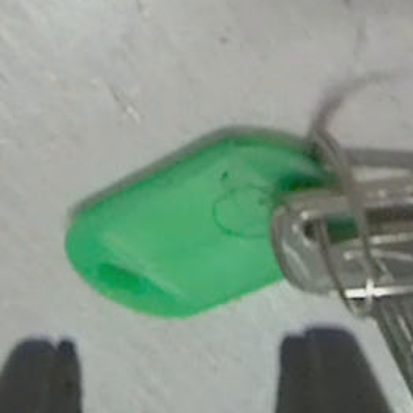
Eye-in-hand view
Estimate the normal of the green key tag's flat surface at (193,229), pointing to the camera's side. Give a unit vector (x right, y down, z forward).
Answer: [-0.18, 0.85, -0.49]
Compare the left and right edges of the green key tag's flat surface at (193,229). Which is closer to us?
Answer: the right edge
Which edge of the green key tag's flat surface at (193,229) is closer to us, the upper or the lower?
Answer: the upper edge
